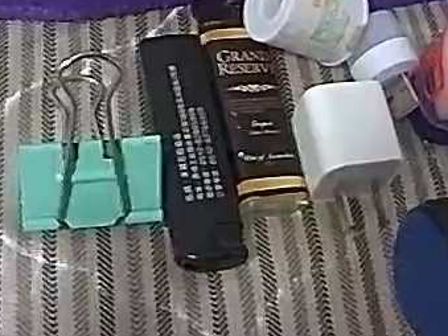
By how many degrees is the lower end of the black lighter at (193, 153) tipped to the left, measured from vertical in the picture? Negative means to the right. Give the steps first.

Ends: lower (211, 273); upper (173, 32)
Result: -9

